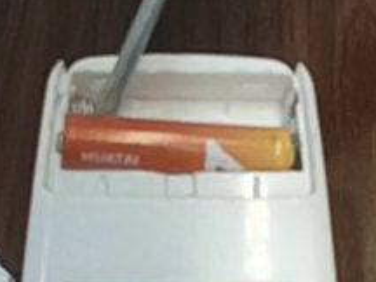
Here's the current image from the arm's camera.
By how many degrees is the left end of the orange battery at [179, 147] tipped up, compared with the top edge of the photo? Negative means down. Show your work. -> Ends: left [63, 138]; right [295, 153]
Result: 4
